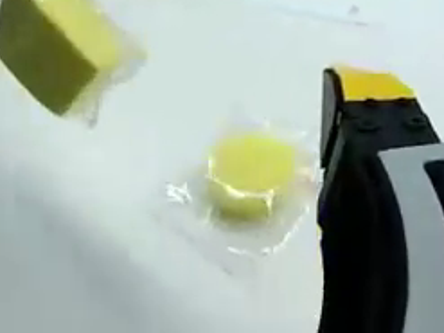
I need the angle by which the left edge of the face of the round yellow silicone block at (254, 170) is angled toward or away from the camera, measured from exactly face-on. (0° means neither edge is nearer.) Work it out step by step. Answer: Normal (right, down, forward): (-0.10, -0.56, -0.82)
Result: 3° away
